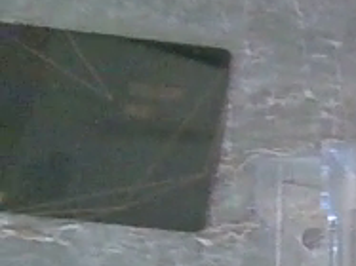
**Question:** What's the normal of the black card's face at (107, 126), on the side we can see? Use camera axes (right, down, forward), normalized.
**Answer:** [-0.45, -0.17, -0.88]

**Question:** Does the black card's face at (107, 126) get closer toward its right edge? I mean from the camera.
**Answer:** Yes

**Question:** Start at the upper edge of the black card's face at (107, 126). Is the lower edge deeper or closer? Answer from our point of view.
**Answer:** Closer

